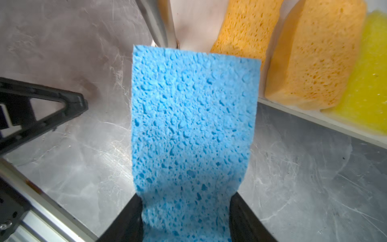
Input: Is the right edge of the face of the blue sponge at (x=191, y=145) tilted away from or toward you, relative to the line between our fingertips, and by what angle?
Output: Away by 1°
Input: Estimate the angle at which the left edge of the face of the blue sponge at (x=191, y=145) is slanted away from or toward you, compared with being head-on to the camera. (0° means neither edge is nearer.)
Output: Toward by 3°
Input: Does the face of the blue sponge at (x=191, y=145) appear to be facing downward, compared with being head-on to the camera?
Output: Yes
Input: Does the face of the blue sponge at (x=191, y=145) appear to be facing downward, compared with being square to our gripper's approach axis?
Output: No
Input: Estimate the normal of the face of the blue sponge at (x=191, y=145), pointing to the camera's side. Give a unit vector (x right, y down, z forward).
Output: [0.06, 0.12, -0.99]
